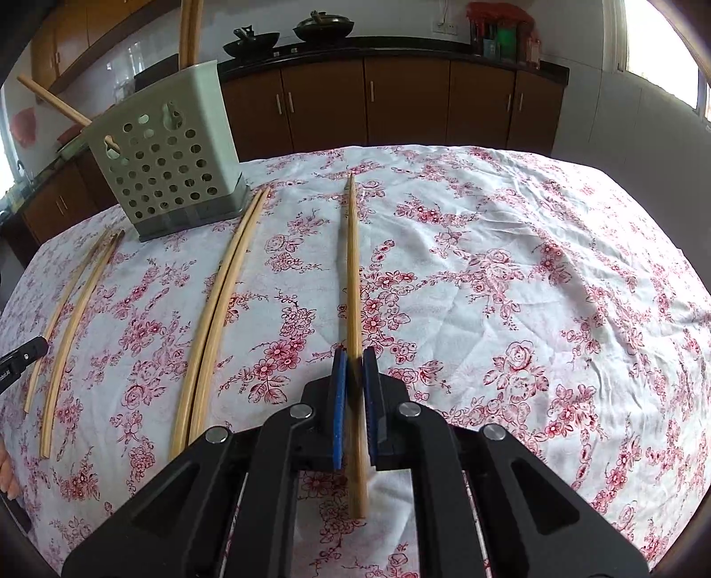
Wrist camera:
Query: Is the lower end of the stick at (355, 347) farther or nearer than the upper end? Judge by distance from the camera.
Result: Nearer
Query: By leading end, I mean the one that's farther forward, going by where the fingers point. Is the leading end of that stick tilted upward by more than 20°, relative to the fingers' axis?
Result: Yep
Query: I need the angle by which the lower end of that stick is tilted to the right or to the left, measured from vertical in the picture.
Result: 1° right
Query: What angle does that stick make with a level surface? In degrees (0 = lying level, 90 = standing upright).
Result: 0°
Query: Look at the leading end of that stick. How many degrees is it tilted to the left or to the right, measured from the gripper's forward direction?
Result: 1° left
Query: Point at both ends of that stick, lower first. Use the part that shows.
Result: (358, 518) and (351, 172)
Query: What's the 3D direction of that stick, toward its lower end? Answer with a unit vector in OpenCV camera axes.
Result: [0.02, 0.76, -0.65]
